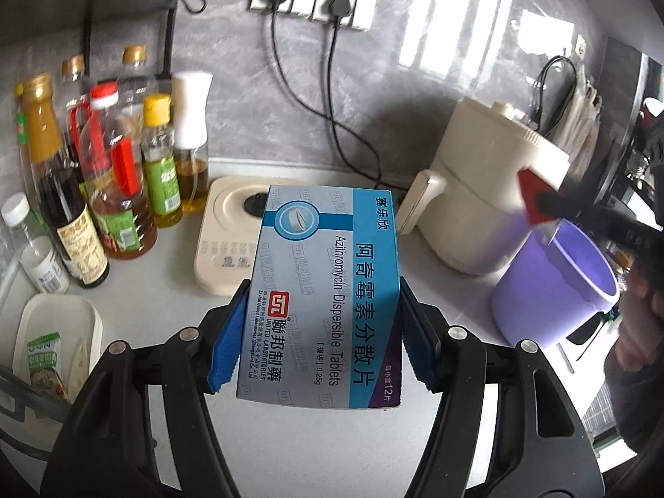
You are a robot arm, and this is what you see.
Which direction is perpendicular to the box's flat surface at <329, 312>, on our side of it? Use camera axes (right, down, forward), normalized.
[0.07, -0.43, -0.90]
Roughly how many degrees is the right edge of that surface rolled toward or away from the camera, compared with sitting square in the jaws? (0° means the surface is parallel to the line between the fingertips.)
Away by 1 deg.
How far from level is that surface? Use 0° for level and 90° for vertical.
22 deg.
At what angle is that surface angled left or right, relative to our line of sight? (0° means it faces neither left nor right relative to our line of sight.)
Right by 4 deg.
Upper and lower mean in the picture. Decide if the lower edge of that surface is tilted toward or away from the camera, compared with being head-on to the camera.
Toward.
